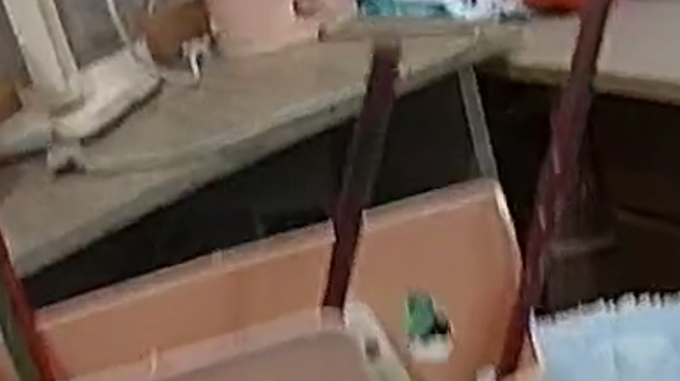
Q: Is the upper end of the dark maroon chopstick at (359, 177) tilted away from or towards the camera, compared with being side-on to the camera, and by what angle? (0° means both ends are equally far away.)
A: 22° towards
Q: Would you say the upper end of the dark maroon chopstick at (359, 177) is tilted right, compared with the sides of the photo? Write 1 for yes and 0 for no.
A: 1
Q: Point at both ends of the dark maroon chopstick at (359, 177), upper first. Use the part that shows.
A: (391, 43) and (329, 311)
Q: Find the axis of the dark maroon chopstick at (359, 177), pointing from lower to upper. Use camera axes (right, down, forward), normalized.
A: x=0.19, y=-0.90, z=-0.38
